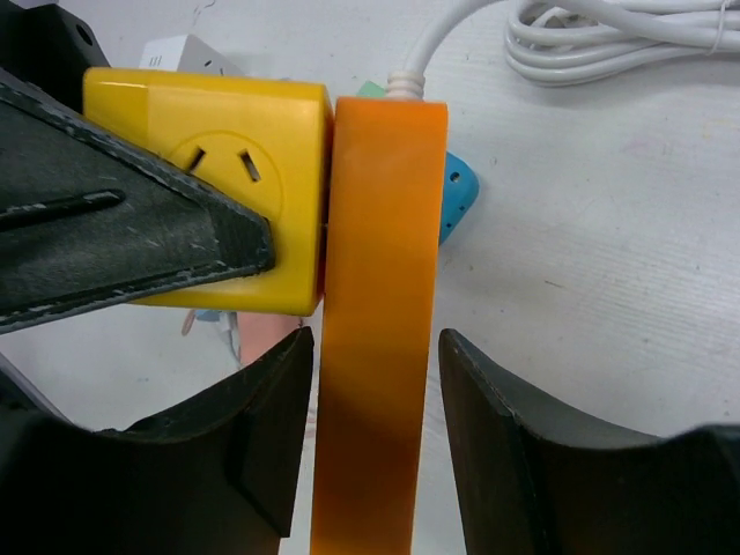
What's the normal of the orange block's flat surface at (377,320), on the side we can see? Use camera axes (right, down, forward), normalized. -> (0.01, 0.14, -0.99)
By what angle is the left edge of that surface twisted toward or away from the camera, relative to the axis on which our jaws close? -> 2 deg toward the camera
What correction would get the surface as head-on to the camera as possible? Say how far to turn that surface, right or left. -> turn it 1 deg left
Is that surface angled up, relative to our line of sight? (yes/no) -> no
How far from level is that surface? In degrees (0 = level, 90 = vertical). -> 35 deg
